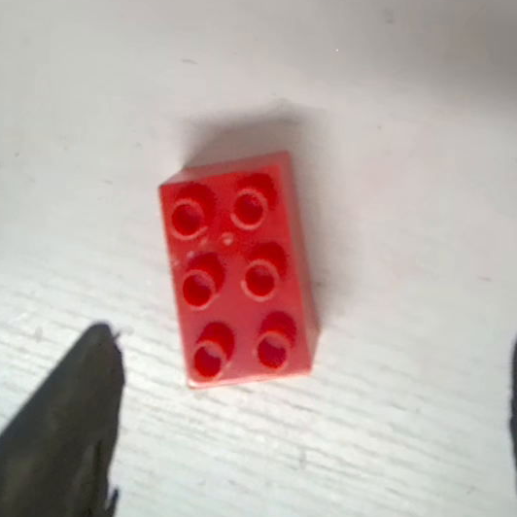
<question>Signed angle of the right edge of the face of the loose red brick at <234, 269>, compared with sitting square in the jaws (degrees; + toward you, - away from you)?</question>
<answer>6</answer>
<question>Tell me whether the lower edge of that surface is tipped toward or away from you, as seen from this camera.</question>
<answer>away</answer>
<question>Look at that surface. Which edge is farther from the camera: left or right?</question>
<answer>left</answer>
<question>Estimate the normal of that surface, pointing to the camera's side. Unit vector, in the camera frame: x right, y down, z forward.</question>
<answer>(-0.17, 0.33, -0.93)</answer>
